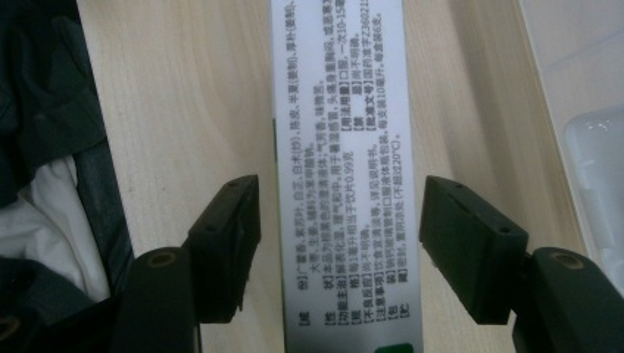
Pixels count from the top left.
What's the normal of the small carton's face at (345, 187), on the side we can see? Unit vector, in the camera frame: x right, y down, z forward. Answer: x=0.03, y=-0.01, z=-1.00
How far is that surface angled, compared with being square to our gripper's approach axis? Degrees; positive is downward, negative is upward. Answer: -18
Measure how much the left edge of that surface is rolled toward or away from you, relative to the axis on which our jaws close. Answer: toward by 1°
